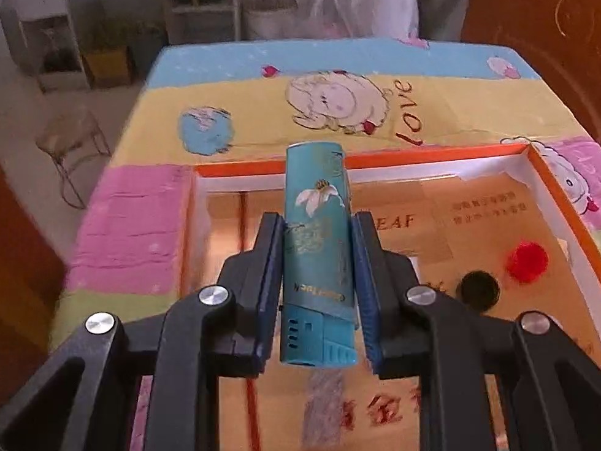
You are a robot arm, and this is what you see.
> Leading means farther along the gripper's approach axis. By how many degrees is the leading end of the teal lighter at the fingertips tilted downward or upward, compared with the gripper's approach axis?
up by 35°
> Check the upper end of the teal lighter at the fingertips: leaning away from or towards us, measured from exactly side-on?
away
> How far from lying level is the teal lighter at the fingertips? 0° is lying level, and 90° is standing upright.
12°
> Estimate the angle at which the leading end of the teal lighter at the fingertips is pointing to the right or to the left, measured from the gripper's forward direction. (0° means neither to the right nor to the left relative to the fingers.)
left by 1°
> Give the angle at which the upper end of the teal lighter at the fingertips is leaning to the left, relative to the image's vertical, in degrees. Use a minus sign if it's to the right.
1
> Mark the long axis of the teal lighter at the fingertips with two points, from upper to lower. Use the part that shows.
(315, 141) and (319, 369)
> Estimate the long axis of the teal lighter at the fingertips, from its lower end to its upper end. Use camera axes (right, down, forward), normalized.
[0.01, -0.91, 0.42]
